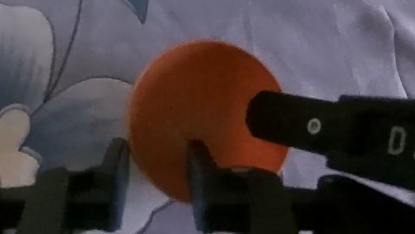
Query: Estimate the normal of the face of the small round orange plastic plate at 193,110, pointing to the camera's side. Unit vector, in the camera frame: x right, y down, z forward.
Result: x=0.29, y=-0.13, z=-0.95
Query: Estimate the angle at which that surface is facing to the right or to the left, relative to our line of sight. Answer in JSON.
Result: {"direction": "right", "degrees": 15}
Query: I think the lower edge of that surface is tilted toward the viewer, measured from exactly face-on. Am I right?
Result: yes
